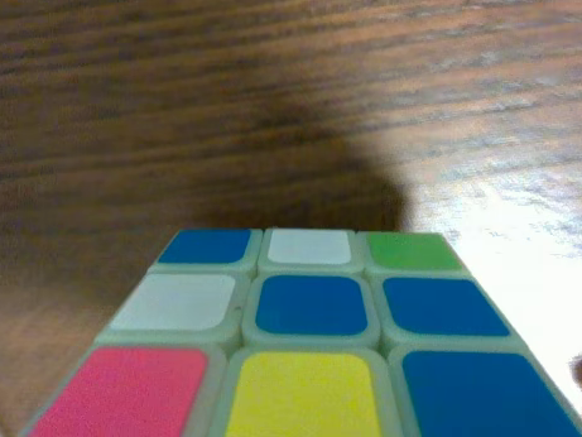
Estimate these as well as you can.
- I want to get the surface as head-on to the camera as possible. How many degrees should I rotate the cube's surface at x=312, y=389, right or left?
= turn it 2° left
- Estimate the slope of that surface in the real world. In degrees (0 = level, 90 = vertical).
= 85°
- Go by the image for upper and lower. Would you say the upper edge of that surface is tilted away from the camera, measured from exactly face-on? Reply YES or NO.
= YES
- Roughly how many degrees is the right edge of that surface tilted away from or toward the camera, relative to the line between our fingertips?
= 0°
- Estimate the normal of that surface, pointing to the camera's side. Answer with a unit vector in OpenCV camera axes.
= x=-0.01, y=-0.87, z=-0.50
